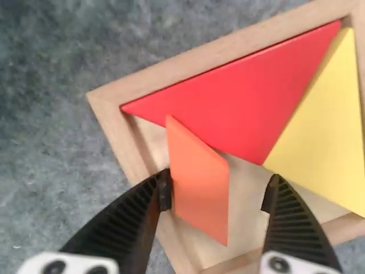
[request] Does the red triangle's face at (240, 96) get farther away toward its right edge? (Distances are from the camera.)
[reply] Yes.
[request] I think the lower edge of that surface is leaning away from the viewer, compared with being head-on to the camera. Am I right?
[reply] Yes.
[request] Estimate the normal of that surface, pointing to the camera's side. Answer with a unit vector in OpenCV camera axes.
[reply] [0.10, 0.32, -0.94]
